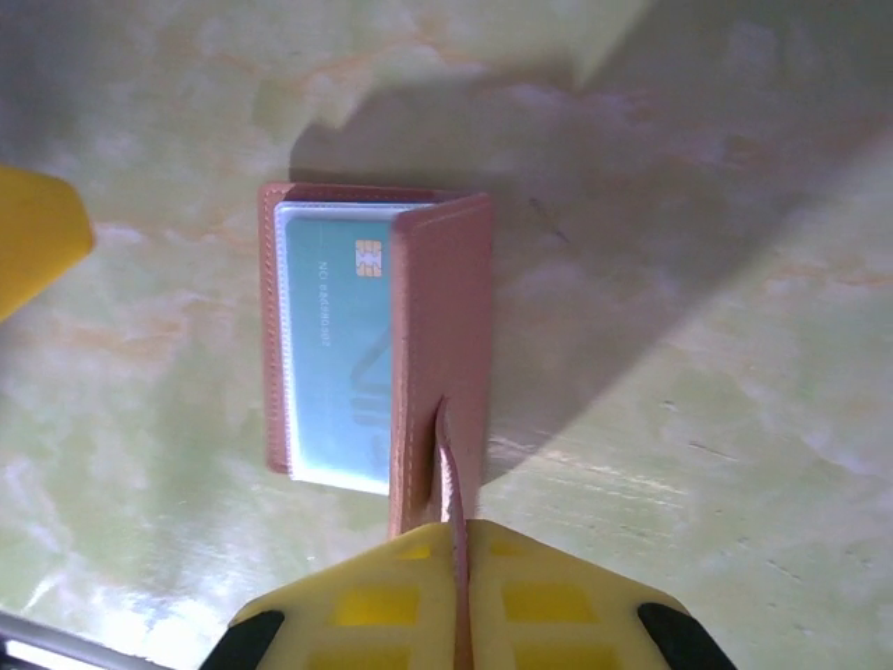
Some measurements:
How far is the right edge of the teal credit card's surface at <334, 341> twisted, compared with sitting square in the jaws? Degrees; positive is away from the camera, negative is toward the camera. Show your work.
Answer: Normal (right, down, forward): [-0.23, 0.22, -0.95]
Line between the fingertips: [1.00, -0.03, -0.02]
Result: -13
